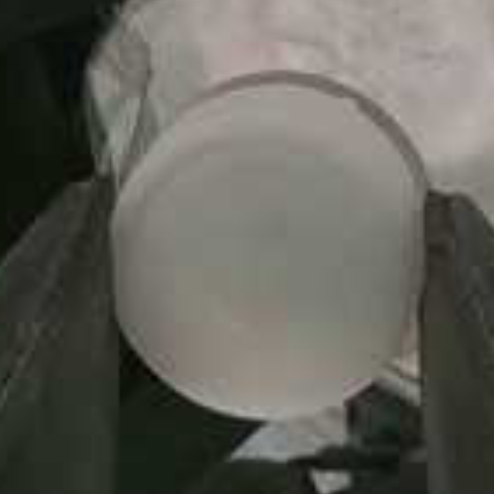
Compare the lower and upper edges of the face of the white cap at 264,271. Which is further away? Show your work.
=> Normal (right, down, forward): [-0.06, 0.31, -0.95]
Result: The lower edge.
